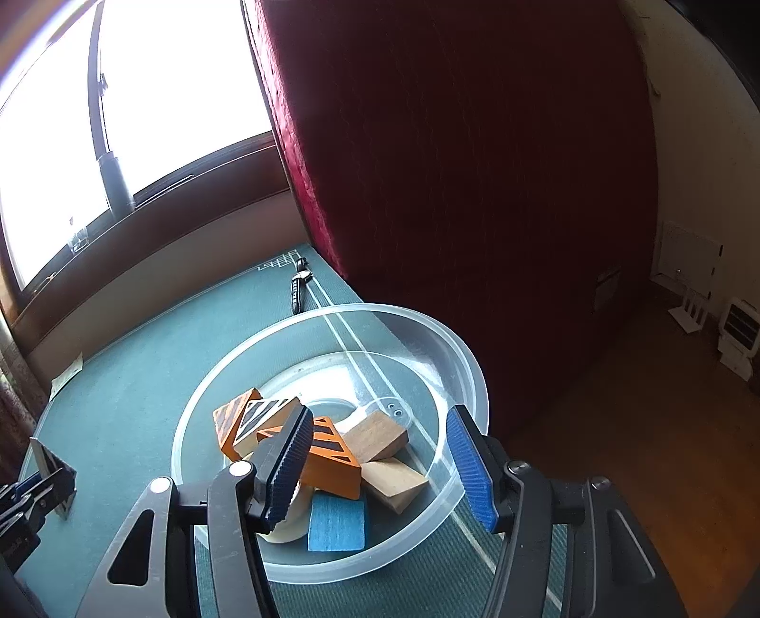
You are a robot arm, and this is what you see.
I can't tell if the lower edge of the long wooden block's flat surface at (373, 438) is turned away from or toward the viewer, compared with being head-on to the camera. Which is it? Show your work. Normal (right, down, forward): (-0.16, -0.83, -0.54)
Result: Toward.
